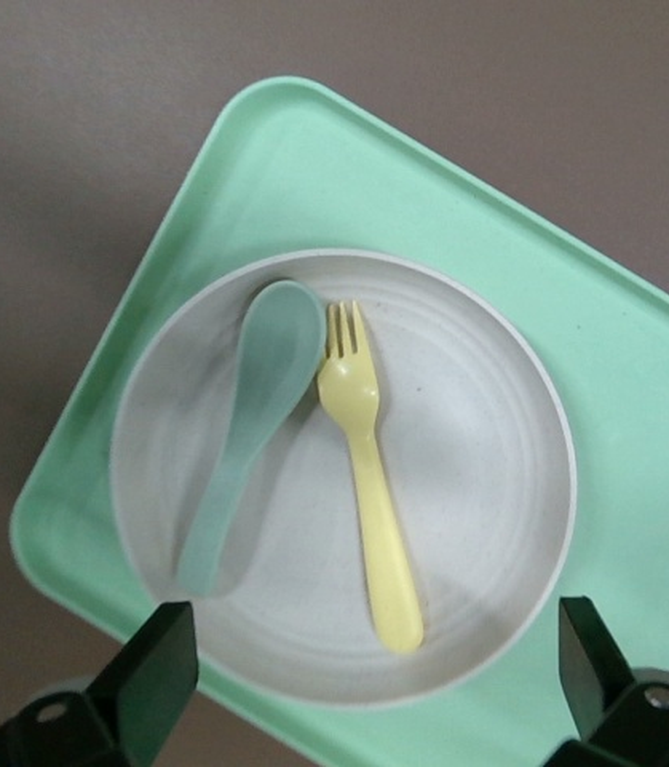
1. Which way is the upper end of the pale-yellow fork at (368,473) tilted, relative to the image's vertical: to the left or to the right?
Left
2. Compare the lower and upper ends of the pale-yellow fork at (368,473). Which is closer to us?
Upper
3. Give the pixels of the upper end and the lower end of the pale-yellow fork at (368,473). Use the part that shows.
(334,303) and (404,654)
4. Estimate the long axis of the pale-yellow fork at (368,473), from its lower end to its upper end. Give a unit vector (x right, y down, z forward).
(-0.20, -0.98, -0.08)
